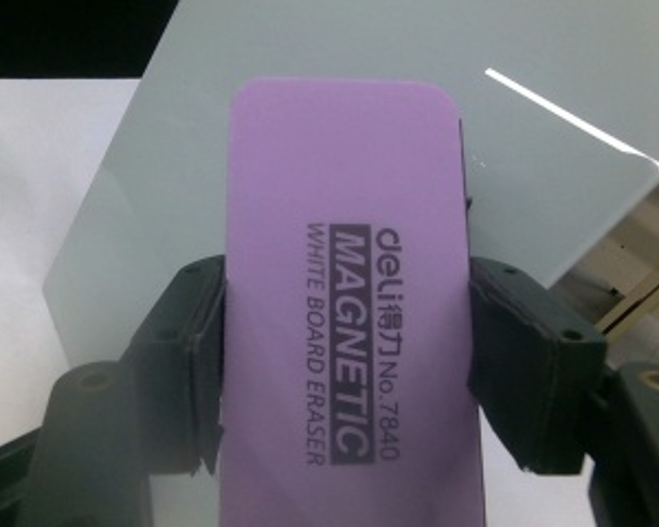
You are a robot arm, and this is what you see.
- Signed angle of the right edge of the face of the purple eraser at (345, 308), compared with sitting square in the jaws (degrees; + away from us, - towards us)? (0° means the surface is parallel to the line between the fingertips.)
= 0
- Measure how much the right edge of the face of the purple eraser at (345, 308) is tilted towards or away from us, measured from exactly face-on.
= away by 6 degrees
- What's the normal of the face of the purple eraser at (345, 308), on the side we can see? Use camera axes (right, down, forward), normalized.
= [0.07, -0.16, -0.98]
